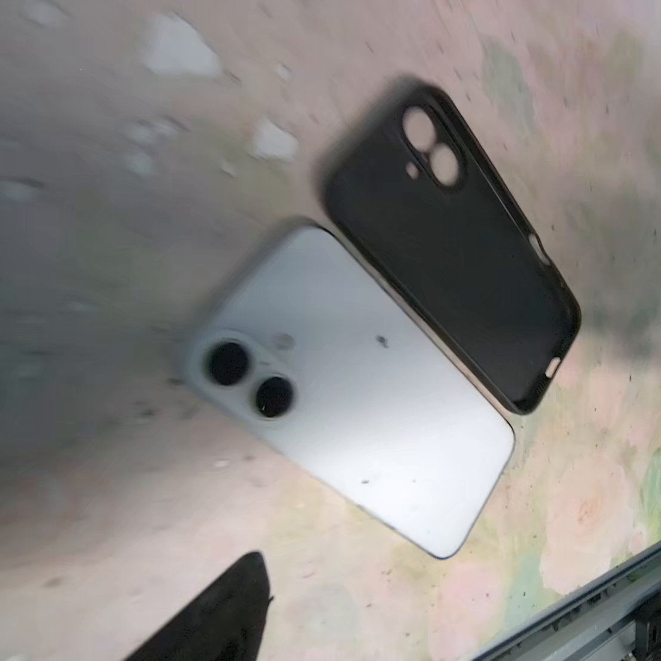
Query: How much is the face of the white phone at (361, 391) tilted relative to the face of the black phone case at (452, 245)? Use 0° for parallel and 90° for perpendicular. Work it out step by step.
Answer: Normal (right, down, forward): [0.29, 0.03, -0.96]
Other normal: [0.30, 0.03, -0.95]
Result: 0°.
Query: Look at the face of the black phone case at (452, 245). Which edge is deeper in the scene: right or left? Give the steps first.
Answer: Normal (right, down, forward): [0.30, 0.03, -0.95]
Result: The right edge.
